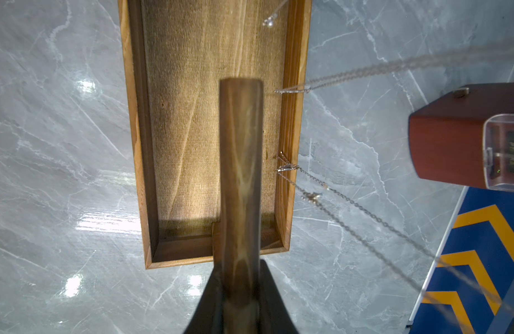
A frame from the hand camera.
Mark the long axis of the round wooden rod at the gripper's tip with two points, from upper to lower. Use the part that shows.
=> (240, 78) and (242, 333)
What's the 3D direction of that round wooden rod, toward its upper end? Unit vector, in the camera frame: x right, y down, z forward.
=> x=0.01, y=-0.98, z=-0.19
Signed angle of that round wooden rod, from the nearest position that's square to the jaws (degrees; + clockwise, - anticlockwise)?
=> -1
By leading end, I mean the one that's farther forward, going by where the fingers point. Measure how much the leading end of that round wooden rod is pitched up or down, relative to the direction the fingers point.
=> Up by 73 deg
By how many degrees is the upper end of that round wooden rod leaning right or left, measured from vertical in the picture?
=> Left by 1 deg
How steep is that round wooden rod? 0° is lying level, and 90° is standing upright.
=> 4 deg
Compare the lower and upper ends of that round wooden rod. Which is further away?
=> The lower end
